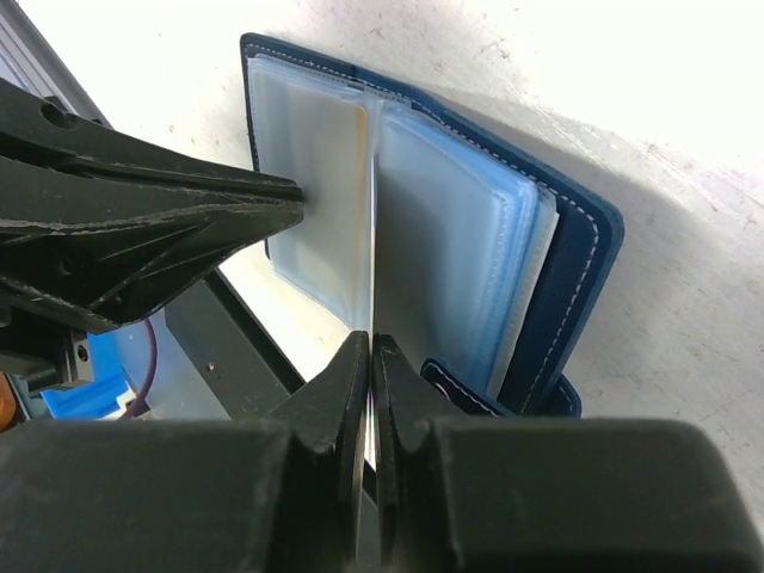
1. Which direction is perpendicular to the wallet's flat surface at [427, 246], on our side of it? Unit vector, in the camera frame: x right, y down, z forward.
(-0.84, 0.25, -0.48)
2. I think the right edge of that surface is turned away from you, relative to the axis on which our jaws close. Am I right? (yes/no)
No
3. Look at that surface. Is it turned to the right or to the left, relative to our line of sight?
Left
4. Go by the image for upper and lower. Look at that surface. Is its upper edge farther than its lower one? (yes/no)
No
